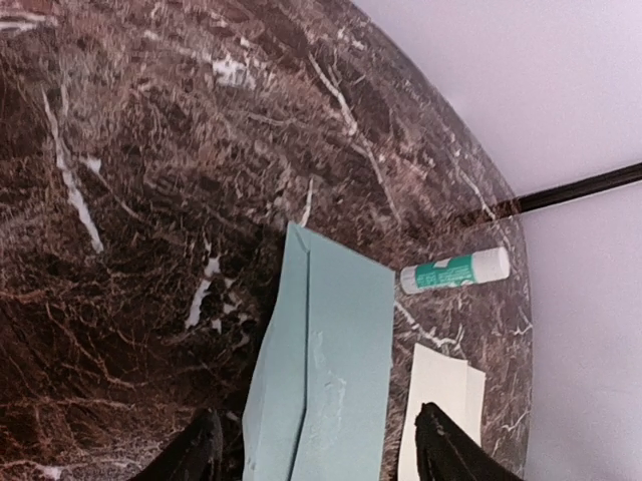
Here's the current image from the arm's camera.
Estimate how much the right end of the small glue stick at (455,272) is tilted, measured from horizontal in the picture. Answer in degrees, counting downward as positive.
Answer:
-9
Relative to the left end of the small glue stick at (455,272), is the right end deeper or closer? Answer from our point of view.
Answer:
Closer.
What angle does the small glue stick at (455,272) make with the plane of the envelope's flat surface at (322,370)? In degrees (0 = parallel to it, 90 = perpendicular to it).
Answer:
88 degrees.
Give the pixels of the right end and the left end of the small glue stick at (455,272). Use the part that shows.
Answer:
(509,263) and (400,281)
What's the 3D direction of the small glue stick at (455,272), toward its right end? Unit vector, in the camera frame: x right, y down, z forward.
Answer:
x=0.69, y=-0.19, z=-0.70
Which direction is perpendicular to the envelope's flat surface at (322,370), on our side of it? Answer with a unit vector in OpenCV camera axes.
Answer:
x=0.67, y=-0.22, z=-0.71
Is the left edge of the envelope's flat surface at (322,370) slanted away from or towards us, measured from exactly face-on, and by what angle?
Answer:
Towards us by 43 degrees.
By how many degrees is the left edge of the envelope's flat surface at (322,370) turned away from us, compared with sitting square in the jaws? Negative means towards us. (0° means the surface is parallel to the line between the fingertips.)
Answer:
-42
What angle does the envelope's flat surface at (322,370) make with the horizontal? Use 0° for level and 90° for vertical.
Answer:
1 degree.
